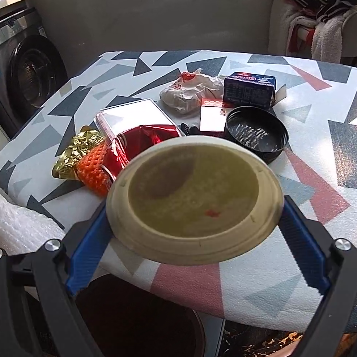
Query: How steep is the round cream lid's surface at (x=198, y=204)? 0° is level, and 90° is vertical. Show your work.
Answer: Normal (right, down, forward): [-0.04, 0.03, -1.00]
Up: [-0.20, -0.59, -0.78]
Result: 40 degrees.
